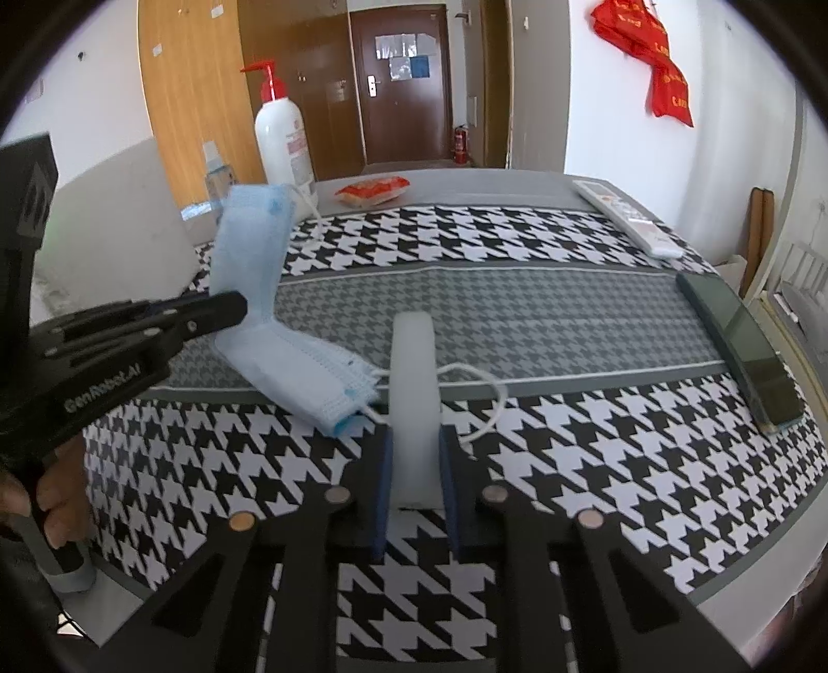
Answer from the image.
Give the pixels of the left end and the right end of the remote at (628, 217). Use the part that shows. (575, 178) and (677, 262)
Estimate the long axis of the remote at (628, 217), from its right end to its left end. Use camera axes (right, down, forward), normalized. (-0.04, -0.70, 0.72)
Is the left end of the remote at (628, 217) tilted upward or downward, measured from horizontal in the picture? upward
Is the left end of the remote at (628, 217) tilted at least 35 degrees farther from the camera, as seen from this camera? yes
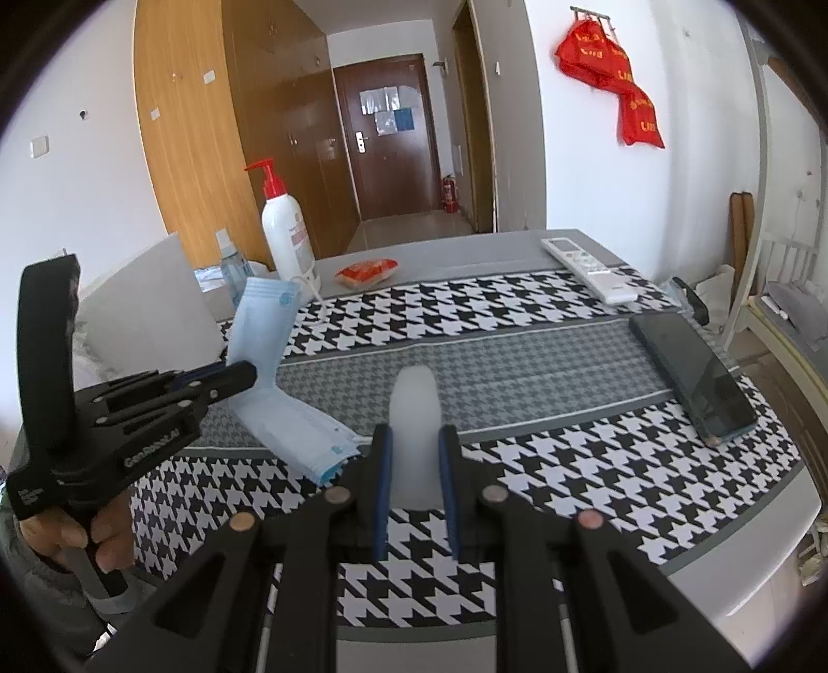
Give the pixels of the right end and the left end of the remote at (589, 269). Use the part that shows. (632, 306) and (544, 236)
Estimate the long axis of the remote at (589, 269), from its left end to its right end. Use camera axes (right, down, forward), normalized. (0.09, 0.56, -0.82)
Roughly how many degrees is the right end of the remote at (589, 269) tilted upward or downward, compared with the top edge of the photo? 38 degrees downward
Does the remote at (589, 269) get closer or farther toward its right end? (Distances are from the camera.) closer
